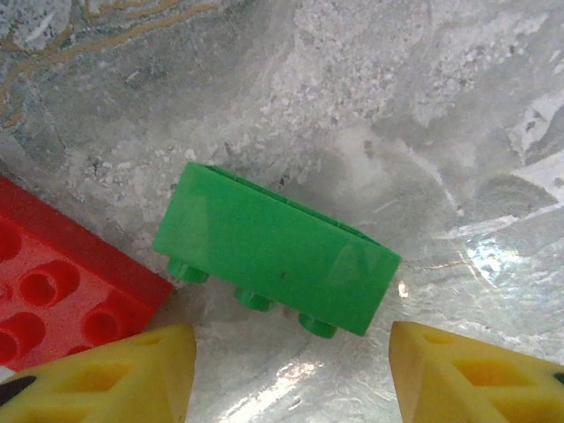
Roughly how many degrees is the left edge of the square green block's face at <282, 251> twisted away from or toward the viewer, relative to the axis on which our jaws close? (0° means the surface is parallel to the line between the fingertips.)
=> toward by 3 degrees
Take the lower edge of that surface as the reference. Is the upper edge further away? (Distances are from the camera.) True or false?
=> false
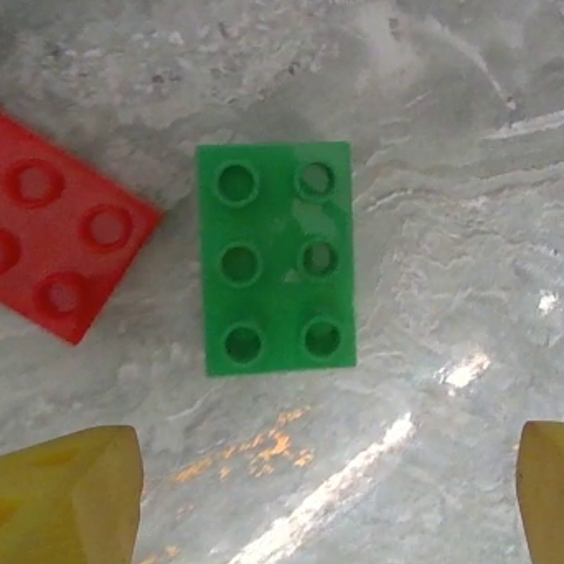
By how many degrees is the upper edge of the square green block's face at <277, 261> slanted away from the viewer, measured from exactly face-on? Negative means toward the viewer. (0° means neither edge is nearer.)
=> -7
